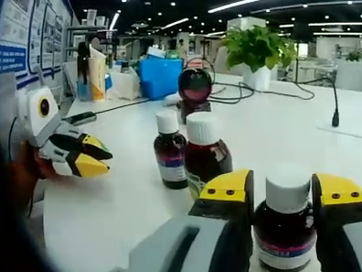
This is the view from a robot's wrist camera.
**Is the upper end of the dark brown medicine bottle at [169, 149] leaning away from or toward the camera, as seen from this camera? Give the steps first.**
Ends: upper [167, 110]; lower [175, 188]
Axis, lower to upper (right, down, forward): (-0.03, -0.98, -0.18)
Result: toward the camera

